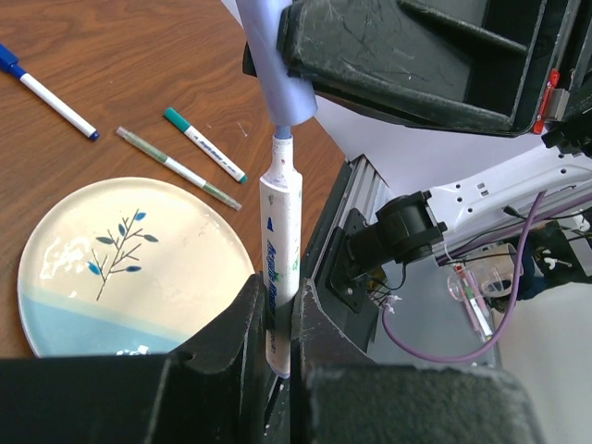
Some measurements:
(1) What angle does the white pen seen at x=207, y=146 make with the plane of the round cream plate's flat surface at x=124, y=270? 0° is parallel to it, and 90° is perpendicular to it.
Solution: 0°
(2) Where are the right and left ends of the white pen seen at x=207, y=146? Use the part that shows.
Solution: x=245, y=180 and x=166, y=110
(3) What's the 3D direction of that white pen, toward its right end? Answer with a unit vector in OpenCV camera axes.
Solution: (0.69, 0.62, 0.39)
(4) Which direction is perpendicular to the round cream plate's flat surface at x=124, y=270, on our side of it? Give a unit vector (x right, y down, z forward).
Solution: (0.70, -0.42, -0.57)
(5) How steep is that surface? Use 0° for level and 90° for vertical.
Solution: 2°
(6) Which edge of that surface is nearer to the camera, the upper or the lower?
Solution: lower
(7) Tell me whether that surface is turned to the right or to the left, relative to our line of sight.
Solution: right
